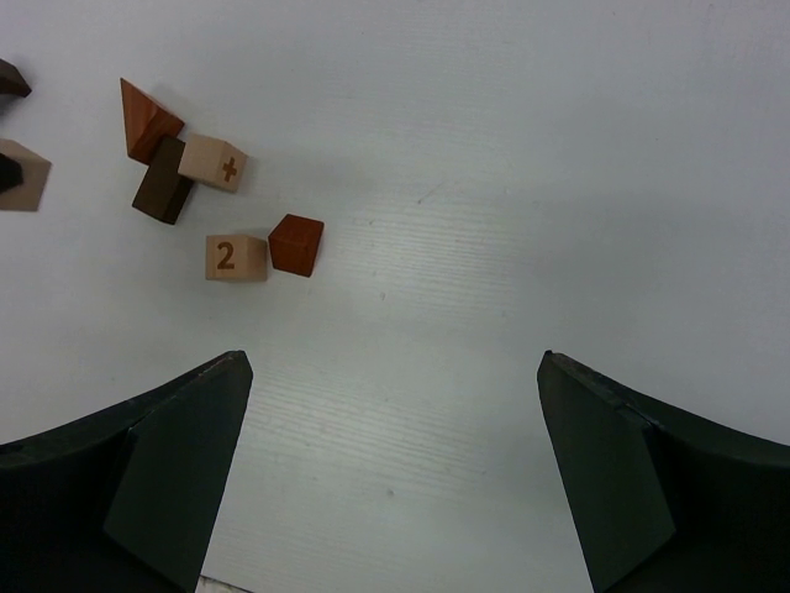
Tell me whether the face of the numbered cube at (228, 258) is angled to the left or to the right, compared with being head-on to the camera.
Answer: left
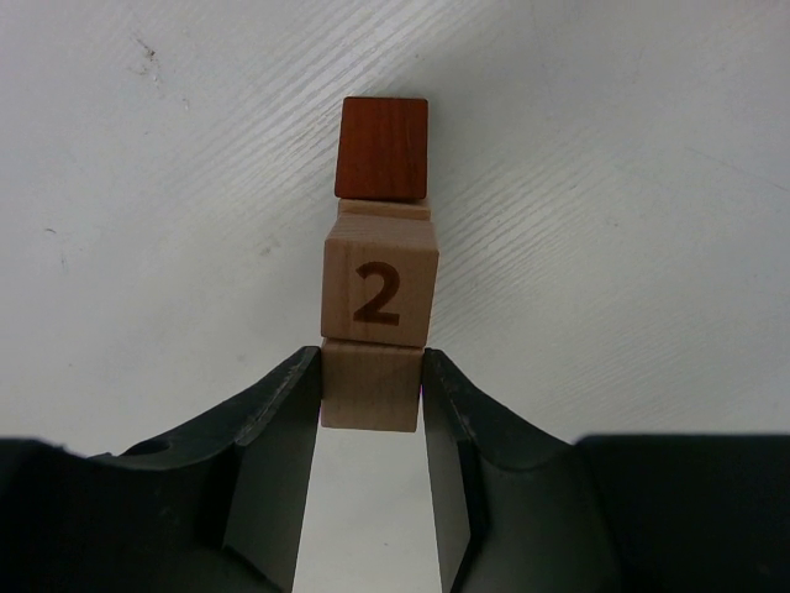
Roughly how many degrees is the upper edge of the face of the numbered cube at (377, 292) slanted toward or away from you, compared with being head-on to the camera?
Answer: 23° toward
